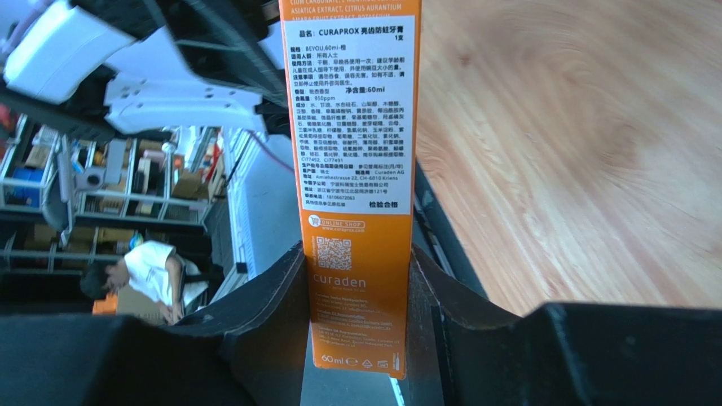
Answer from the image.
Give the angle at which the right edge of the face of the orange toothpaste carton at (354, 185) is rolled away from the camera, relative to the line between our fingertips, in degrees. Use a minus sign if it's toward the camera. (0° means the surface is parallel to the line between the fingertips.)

-8

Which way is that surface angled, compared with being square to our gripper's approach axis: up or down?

up

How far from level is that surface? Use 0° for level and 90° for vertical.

54 deg

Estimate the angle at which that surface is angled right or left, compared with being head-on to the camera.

9 deg left

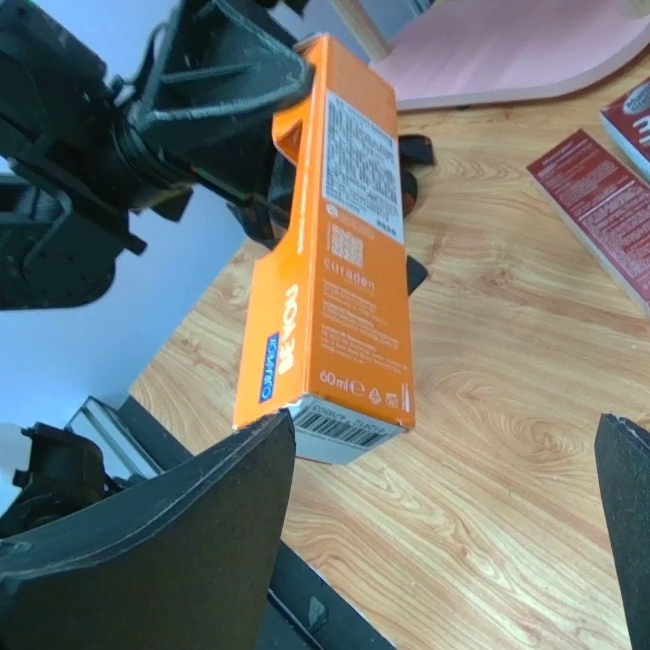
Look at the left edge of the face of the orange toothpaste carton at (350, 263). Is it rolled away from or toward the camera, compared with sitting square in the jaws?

toward the camera

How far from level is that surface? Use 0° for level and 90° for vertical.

76 deg

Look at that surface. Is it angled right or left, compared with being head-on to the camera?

right

